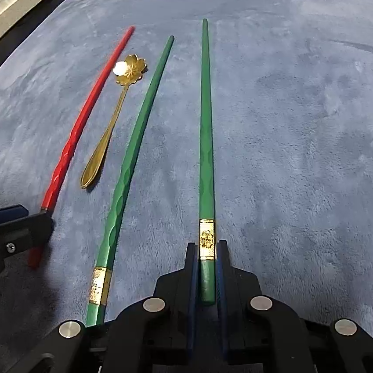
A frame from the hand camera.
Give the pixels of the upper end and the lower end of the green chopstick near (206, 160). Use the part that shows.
(205, 18) and (207, 303)
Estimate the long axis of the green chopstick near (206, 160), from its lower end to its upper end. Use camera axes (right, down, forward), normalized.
x=0.03, y=-0.87, z=0.49
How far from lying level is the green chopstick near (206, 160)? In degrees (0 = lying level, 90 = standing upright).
1 degree
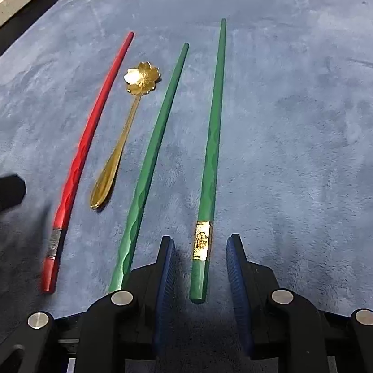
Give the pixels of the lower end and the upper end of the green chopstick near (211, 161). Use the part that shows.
(196, 303) and (224, 18)
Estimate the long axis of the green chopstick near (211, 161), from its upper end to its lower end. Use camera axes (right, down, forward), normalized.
x=-0.13, y=0.88, z=-0.47
